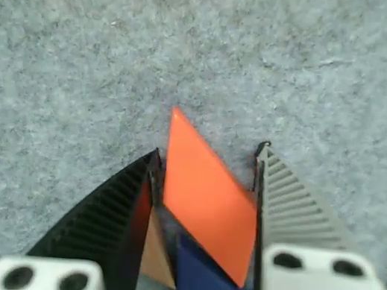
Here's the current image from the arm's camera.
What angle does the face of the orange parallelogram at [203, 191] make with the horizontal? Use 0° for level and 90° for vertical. 4 degrees
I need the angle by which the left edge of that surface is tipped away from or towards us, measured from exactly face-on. 0 degrees
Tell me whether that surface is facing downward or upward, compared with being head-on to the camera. Down
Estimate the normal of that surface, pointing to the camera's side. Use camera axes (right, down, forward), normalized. x=-0.02, y=0.35, z=-0.94
